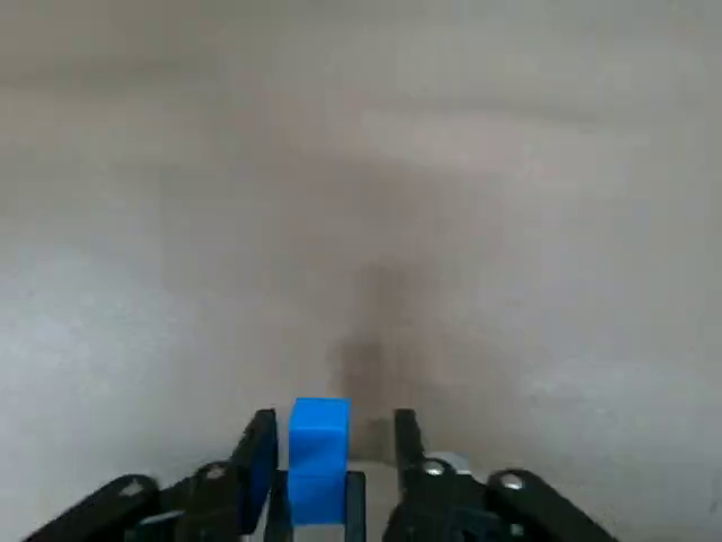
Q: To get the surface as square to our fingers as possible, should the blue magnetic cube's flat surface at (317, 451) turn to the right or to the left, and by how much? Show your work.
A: Normal (right, down, forward): x=0.00, y=0.21, z=-0.98
Fingers: x=0.01, y=-0.11, z=0.99
Result: Turn it 1 deg left.
